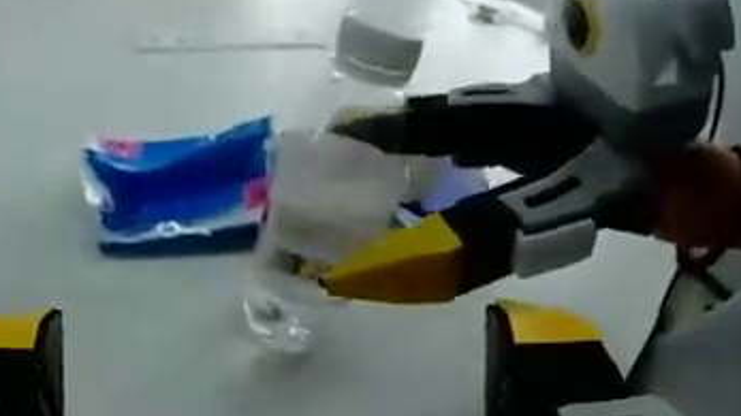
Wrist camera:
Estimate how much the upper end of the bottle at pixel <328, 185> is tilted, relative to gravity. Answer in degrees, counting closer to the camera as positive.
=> -8
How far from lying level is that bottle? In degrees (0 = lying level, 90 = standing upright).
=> 82 degrees.
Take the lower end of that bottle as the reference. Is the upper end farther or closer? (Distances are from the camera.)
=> Closer.
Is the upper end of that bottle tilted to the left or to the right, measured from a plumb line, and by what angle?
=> 3 degrees to the right.
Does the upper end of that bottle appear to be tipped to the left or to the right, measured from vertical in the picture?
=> To the right.
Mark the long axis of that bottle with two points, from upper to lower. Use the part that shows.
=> <387, 22> and <261, 344>
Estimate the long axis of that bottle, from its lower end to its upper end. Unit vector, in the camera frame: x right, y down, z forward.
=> x=0.36, y=-0.81, z=-0.47
